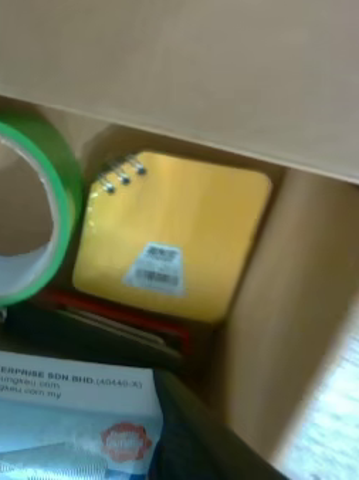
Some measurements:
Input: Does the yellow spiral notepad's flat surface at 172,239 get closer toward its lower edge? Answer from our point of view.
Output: Nope.
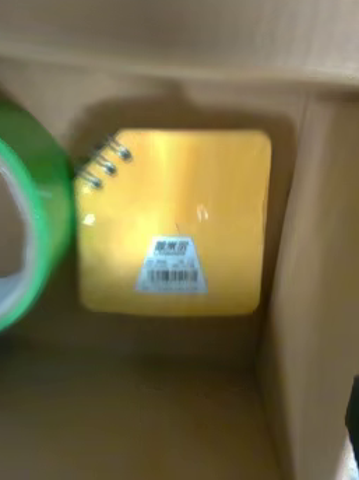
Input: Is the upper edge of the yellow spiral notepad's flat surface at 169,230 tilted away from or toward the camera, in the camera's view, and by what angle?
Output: 18° toward the camera.
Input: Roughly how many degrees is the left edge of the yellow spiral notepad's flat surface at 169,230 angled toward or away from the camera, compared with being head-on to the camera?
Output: 0°.
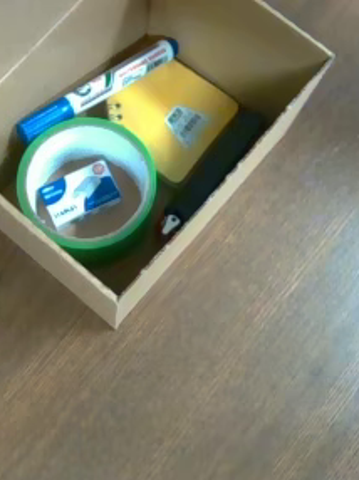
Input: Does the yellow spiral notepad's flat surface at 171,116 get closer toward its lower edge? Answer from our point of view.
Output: Yep.
